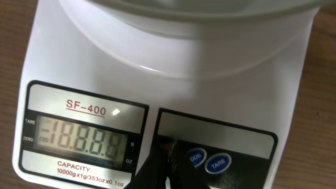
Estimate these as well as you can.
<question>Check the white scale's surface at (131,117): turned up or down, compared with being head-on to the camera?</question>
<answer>Down.</answer>
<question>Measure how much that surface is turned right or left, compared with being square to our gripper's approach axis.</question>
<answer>Left by 1 degree.</answer>
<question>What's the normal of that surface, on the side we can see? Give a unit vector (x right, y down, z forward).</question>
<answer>x=-0.03, y=0.11, z=-0.99</answer>
